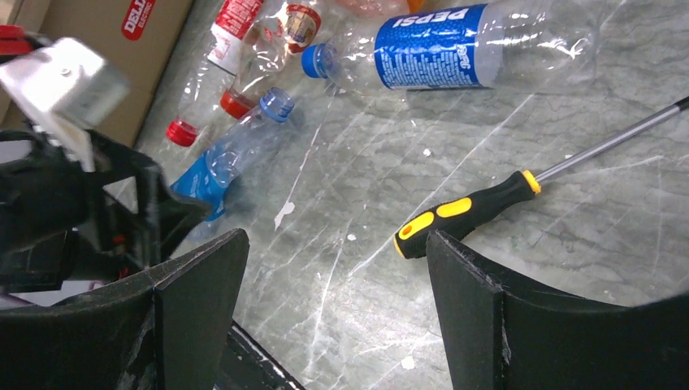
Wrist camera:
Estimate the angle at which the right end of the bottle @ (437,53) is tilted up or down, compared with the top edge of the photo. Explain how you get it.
Ends: right (600,45); left (301,61)
Result: 3 deg up
